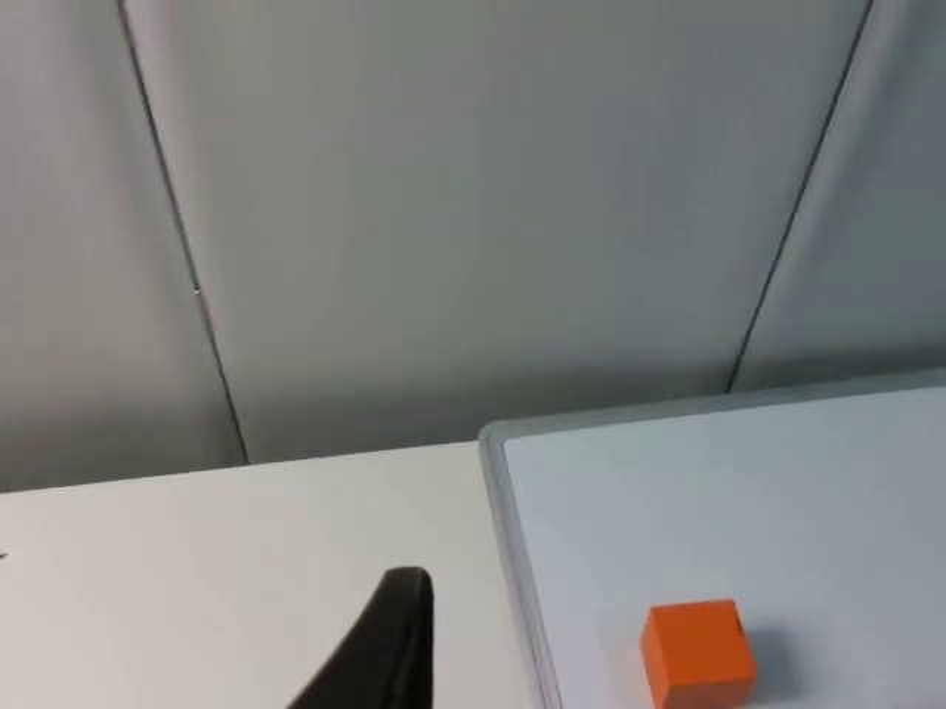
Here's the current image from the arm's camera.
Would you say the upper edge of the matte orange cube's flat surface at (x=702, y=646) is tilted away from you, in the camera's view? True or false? true
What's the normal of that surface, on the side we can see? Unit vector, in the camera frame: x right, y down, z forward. x=-0.05, y=-0.68, z=-0.74
